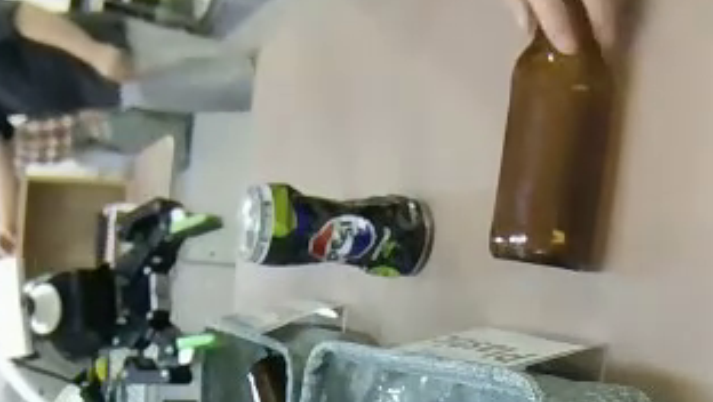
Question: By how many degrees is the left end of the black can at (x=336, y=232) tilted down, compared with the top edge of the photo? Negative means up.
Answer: -5

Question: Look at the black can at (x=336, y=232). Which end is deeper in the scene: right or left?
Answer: Right.

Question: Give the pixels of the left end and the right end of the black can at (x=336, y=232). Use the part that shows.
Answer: (x=240, y=225) and (x=432, y=241)

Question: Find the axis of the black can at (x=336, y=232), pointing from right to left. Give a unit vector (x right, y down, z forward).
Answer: x=-0.93, y=-0.10, z=-0.34

